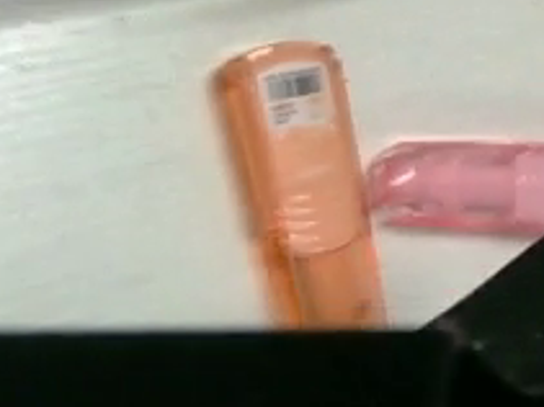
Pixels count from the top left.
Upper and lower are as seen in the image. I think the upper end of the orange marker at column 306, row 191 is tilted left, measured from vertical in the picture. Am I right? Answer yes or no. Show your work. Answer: Ends: upper column 271, row 44; lower column 342, row 338
Result: yes
